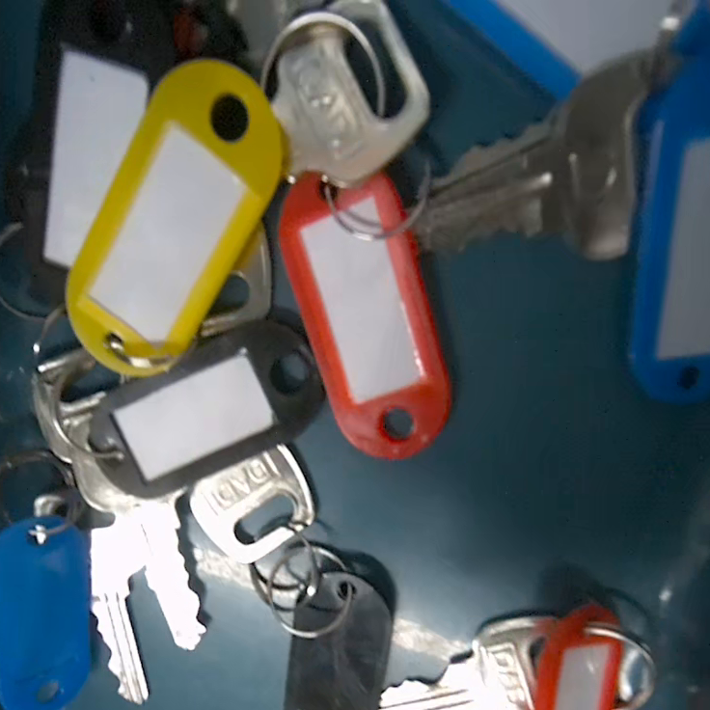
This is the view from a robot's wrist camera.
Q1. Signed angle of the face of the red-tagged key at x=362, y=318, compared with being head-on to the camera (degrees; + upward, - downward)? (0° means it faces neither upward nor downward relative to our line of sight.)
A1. -4

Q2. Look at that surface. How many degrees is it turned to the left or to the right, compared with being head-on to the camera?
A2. left by 5°

